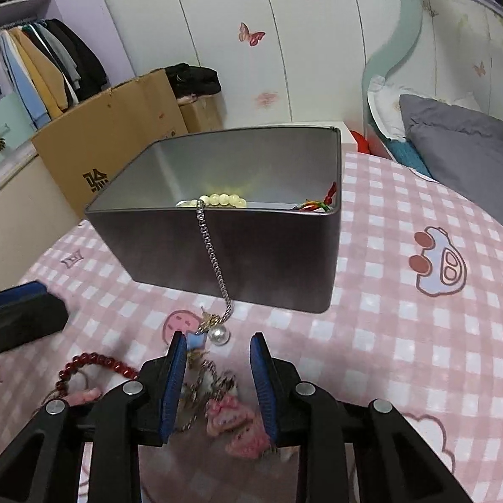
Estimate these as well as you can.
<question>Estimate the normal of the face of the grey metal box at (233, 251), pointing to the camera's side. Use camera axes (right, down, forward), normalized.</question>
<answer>(-0.27, 0.72, -0.64)</answer>
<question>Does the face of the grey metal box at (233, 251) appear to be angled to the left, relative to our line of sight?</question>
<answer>yep</answer>
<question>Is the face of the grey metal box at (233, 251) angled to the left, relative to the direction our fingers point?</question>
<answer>yep</answer>
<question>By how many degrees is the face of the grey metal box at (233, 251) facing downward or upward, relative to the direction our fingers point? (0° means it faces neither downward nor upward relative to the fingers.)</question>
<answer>down by 41 degrees</answer>
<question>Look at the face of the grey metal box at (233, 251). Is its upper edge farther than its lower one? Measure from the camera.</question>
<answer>nope</answer>
